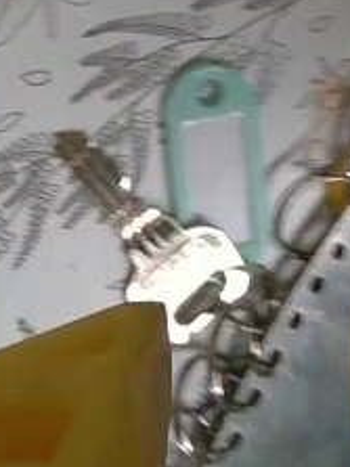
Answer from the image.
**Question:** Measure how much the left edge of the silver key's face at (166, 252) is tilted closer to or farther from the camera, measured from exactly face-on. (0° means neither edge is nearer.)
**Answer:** 26° closer.

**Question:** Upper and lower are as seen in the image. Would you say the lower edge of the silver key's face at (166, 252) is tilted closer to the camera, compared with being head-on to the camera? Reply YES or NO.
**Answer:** NO

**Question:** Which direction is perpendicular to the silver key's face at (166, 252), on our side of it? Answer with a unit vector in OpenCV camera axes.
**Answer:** [0.44, 0.20, -0.88]

